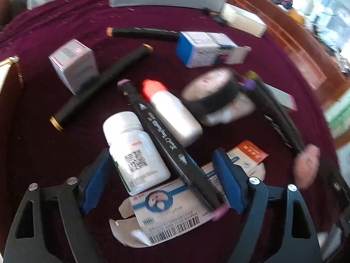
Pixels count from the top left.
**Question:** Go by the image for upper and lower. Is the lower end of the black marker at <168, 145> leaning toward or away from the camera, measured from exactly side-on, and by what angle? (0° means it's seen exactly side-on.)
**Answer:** Toward the camera by 20°

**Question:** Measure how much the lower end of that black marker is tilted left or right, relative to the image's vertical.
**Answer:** Right by 37°

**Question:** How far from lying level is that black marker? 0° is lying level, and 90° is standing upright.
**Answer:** 7°

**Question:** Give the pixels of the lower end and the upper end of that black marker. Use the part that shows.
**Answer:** <217, 208> and <121, 79>

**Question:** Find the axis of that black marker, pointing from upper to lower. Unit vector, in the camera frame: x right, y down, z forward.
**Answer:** [0.59, 0.75, -0.30]

